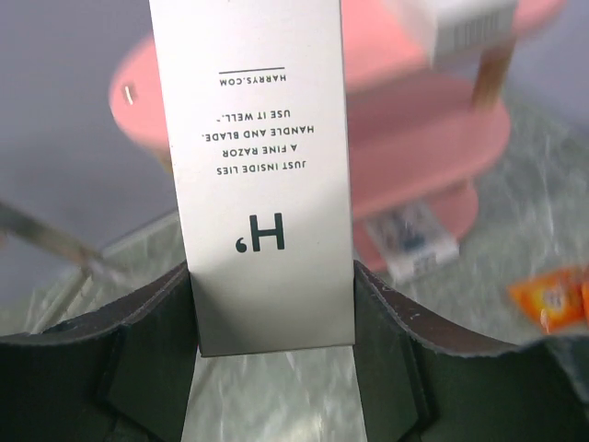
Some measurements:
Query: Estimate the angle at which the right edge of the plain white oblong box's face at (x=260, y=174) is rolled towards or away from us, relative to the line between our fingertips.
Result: away from us by 2°
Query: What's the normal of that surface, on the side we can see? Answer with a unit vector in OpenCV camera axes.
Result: [0.03, 0.19, -0.98]
